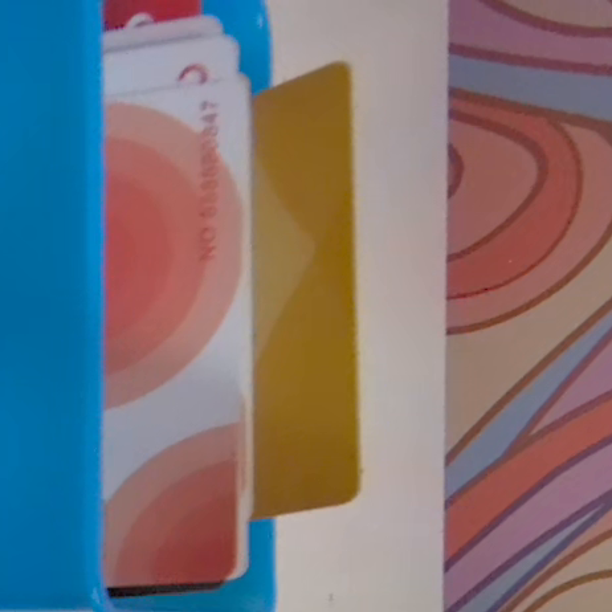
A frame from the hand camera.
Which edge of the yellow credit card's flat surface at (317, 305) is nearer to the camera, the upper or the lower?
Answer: the lower edge
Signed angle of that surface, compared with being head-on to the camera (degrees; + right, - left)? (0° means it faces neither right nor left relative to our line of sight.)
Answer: 17
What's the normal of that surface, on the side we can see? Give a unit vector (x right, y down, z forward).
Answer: x=0.28, y=-0.29, z=-0.91
